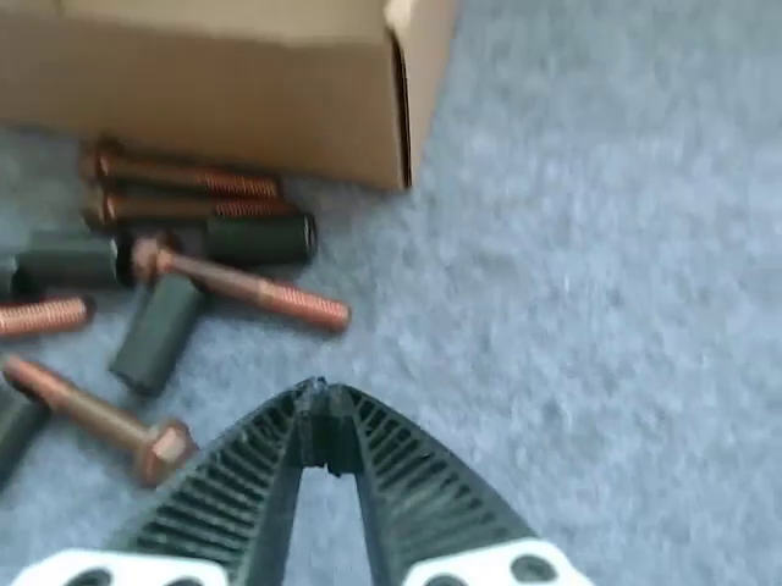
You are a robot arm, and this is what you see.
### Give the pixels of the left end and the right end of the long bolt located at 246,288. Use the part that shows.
132,248 and 349,323

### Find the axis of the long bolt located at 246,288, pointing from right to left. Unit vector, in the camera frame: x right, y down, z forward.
x=-0.93, y=-0.31, z=0.18

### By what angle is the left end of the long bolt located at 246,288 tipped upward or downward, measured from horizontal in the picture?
Up by 19 degrees.

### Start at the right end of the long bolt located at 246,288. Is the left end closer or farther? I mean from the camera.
Farther.

